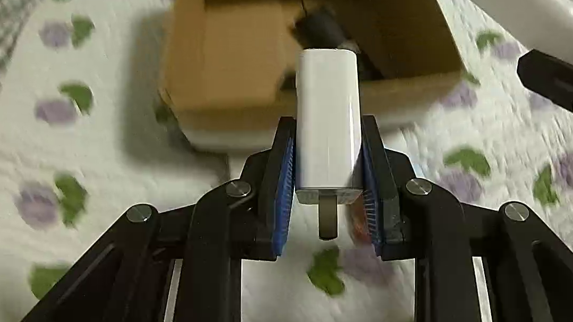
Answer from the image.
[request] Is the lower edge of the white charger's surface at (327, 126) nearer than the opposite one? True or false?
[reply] true
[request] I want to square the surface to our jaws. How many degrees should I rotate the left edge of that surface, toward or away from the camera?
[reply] turn it 3° away from the camera
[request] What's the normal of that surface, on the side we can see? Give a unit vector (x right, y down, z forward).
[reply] (-0.03, -0.26, -0.96)
